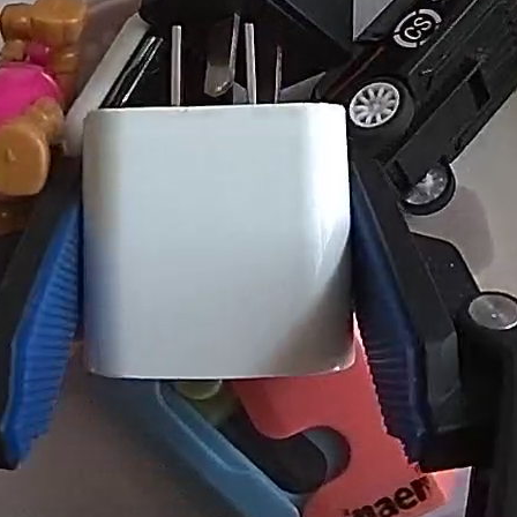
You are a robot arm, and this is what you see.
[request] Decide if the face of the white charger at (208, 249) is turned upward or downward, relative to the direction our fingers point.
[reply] Up.
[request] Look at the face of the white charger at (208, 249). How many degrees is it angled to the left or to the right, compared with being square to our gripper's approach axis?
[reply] 4 deg left.
